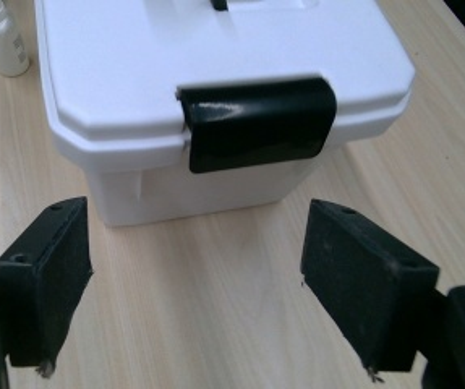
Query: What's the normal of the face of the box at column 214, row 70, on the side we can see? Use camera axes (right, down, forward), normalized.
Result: [0.28, -0.40, -0.87]
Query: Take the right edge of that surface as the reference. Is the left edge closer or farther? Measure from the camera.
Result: closer
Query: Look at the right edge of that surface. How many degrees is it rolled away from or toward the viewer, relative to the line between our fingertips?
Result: 5 deg away
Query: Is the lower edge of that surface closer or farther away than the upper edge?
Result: closer
